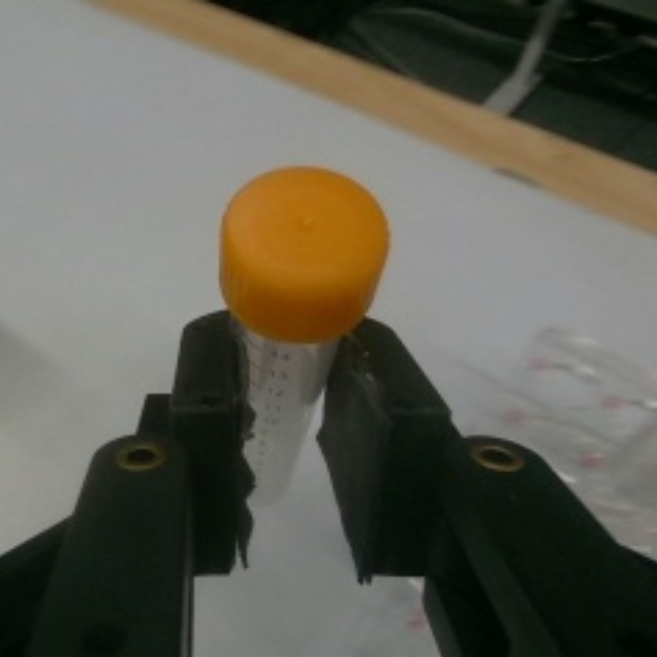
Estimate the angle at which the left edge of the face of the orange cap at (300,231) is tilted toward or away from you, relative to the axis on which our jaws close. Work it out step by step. Normal (right, down, forward): (0.13, -0.45, -0.88)
Line between the fingertips: (0.98, 0.01, 0.18)
Result: 2 deg away
